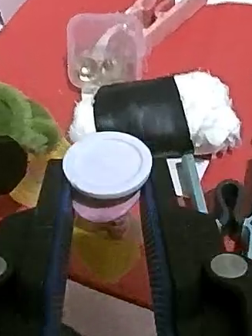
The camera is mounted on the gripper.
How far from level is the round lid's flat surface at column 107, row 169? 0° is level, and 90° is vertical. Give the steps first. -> Normal (right, down, forward): x=-0.08, y=-0.60, z=-0.79
Up: x=-0.19, y=-0.50, z=-0.84
Result: 9°
